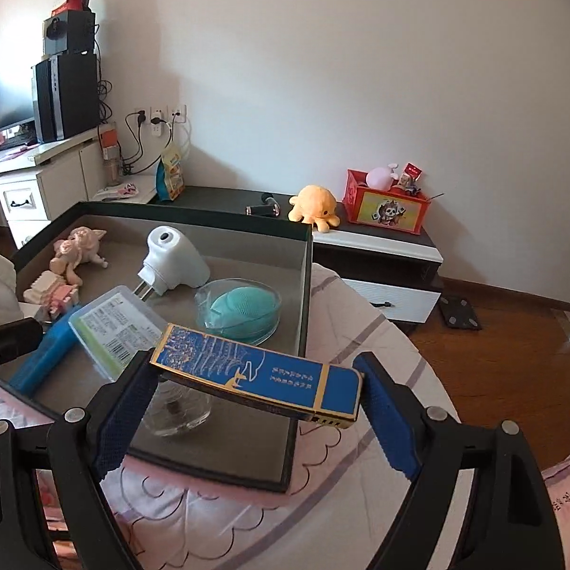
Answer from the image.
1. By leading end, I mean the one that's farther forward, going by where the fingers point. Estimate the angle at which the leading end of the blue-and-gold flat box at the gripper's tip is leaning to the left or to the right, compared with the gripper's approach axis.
To the left by 71 deg
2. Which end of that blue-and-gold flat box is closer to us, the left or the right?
The right end
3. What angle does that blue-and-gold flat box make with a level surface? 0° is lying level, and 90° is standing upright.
5 deg
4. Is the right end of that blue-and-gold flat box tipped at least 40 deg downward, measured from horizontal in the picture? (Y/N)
N
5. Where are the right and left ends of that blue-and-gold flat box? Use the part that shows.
column 361, row 403 and column 154, row 346
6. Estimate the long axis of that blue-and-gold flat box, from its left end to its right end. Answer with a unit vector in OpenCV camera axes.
(0.97, 0.20, -0.17)
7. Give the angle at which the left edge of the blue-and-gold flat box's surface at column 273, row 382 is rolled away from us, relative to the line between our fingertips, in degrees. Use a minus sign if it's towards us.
4
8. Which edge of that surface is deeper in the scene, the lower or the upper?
The upper edge
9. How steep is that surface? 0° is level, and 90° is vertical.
9 deg
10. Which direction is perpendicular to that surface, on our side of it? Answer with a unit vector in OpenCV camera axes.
(0.01, -0.71, -0.70)
